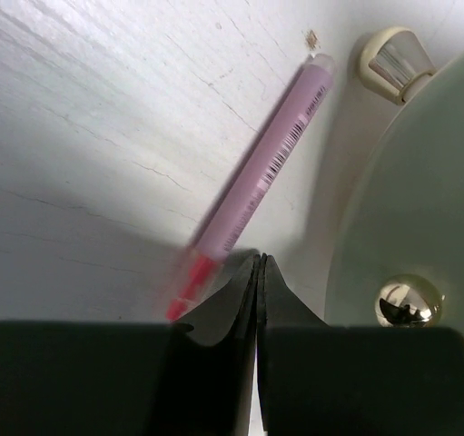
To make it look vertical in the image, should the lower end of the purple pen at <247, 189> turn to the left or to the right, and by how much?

Turn it to the right by 32 degrees

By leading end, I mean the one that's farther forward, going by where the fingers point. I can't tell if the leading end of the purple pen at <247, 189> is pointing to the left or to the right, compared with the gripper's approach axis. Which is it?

To the right

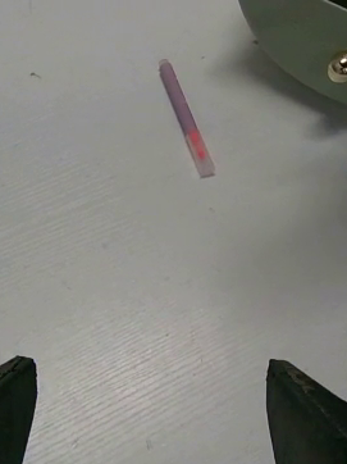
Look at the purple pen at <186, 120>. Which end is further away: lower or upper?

The upper end

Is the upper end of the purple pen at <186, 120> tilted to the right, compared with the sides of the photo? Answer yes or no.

No

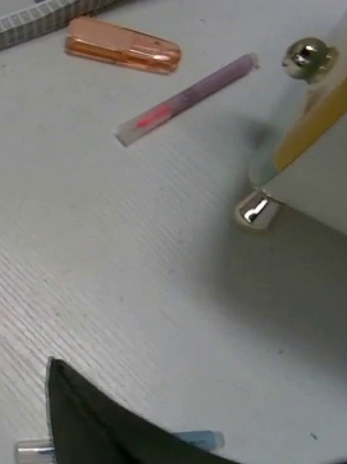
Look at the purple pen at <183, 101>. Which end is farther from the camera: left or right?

The right end

